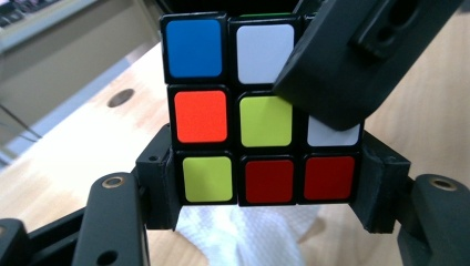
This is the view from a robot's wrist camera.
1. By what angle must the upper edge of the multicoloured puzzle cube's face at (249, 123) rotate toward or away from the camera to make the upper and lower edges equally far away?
Turn it away from the camera by 13 degrees.
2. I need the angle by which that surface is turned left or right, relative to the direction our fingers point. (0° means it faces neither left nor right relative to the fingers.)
Left by 2 degrees.
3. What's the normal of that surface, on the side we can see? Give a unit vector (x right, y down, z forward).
x=-0.03, y=0.26, z=-0.96
